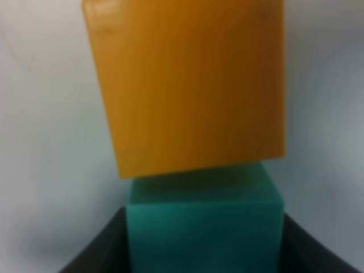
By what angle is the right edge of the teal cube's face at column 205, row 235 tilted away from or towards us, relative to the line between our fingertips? 0°
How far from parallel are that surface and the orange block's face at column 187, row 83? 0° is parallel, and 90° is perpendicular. 5°
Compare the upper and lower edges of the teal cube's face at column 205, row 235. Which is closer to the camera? the upper edge
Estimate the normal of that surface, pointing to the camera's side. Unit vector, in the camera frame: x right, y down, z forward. x=0.01, y=0.30, z=-0.95
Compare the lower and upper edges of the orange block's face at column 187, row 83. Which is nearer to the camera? the upper edge
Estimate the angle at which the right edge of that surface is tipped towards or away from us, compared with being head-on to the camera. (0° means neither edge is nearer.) 5° away from us
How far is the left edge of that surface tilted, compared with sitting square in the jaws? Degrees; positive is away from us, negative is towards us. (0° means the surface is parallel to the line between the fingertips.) -4
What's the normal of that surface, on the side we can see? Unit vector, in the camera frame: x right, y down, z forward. x=0.08, y=0.34, z=-0.94
